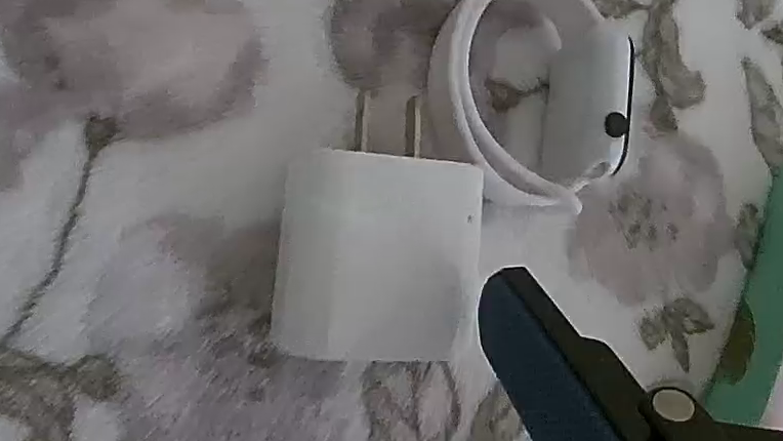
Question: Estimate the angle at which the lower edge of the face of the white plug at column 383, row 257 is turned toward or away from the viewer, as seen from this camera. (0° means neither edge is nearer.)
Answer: 3° away from the viewer

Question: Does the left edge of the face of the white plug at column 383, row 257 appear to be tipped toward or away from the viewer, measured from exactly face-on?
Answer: toward the viewer

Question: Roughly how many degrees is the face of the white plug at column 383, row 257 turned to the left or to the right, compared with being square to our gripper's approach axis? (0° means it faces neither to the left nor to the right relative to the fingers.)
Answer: 4° to the right

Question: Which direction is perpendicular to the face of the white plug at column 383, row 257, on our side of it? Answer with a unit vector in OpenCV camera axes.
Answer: [0.33, -0.01, -0.94]

